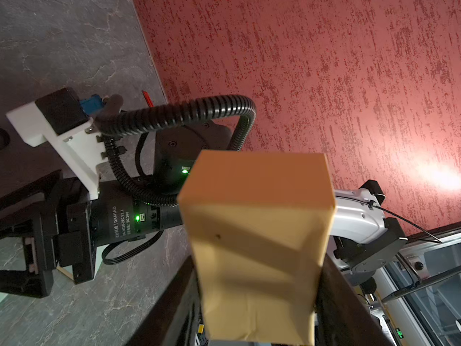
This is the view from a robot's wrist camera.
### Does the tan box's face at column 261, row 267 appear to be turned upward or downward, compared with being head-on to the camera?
down

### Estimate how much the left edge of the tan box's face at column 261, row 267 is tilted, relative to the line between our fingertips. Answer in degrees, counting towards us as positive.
-3

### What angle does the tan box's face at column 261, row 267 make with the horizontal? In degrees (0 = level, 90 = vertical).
86°

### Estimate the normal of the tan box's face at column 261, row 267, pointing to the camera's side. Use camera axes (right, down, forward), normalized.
(-0.14, 0.55, -0.82)

